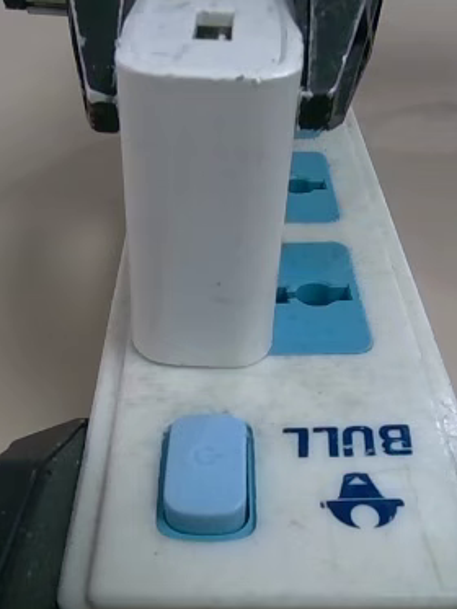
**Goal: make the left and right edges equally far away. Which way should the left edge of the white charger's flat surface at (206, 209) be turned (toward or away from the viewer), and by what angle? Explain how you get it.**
Normal (right, down, forward): (-0.05, 0.63, -0.78)
Result: Turn it toward the viewer by 5°.

